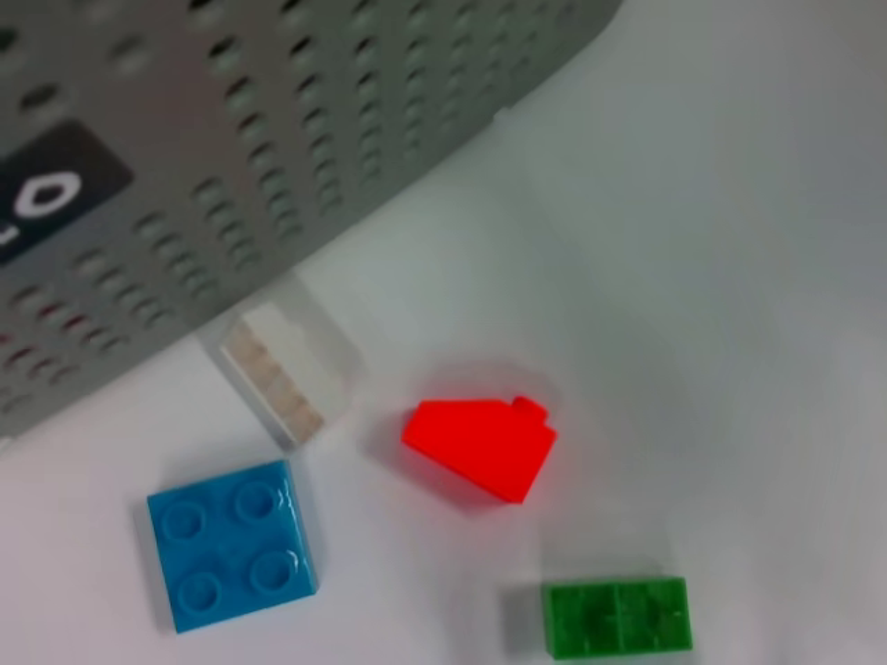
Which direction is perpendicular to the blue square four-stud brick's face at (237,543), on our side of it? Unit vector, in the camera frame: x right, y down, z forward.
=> (0.07, -0.18, -0.98)
